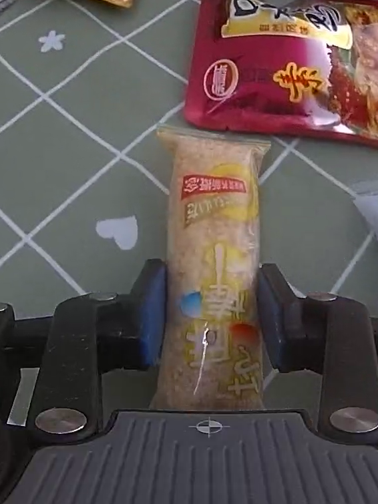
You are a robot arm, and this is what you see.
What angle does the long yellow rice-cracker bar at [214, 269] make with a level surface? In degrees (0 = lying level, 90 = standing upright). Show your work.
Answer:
Ends: upper [217, 126]; lower [209, 411]
Axis, lower to upper (right, down, forward): [0.05, -0.92, 0.38]
Up: [0.08, -0.39, -0.92]
Result: 1°
